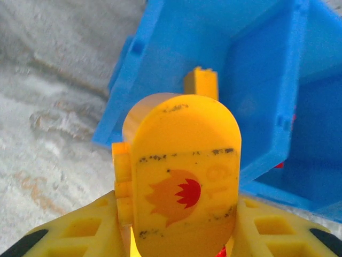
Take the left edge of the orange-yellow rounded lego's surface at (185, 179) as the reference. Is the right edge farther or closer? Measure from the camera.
farther
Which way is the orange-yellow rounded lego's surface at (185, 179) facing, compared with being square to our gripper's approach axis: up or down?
up
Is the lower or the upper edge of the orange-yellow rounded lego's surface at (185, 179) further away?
lower
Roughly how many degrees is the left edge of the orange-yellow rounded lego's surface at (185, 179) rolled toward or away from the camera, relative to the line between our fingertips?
toward by 17 degrees
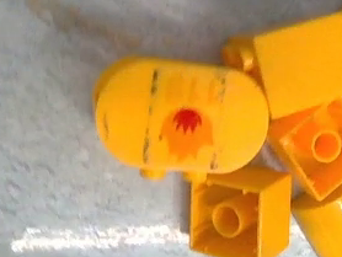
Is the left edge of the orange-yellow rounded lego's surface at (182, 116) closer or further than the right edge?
closer
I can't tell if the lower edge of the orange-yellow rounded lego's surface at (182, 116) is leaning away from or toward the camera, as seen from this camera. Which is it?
away
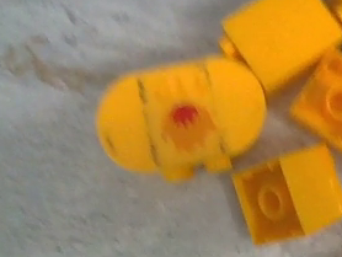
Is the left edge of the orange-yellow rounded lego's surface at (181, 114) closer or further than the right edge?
further
